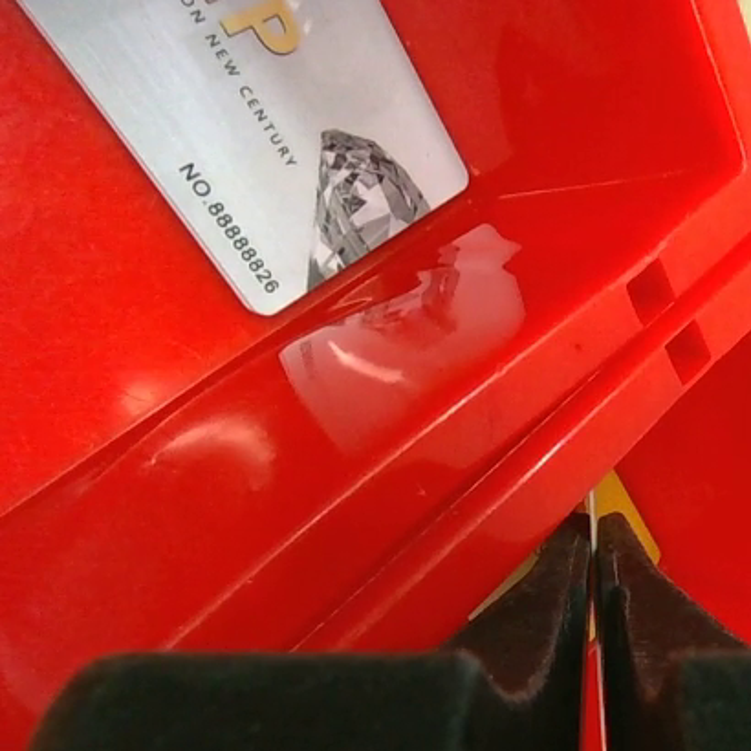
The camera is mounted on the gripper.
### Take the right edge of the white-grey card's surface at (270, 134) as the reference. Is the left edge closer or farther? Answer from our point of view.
Closer.

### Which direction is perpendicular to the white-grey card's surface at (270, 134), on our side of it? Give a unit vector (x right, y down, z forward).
(0.37, 0.05, -0.93)

